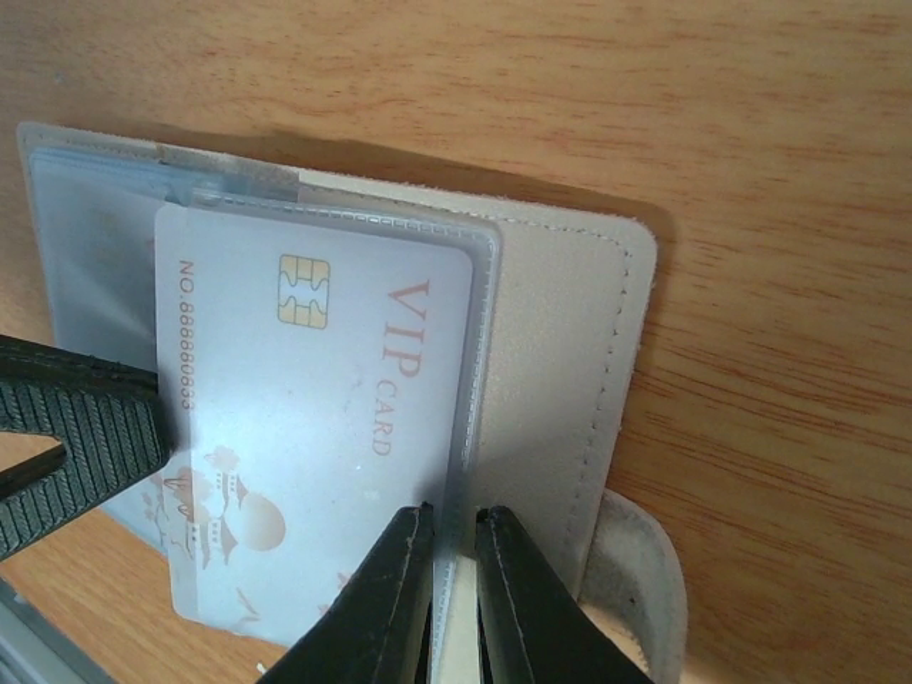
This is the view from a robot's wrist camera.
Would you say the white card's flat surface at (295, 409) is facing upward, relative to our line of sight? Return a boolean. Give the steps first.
Normal (right, down, forward): x=-0.30, y=0.26, z=-0.92
Result: False
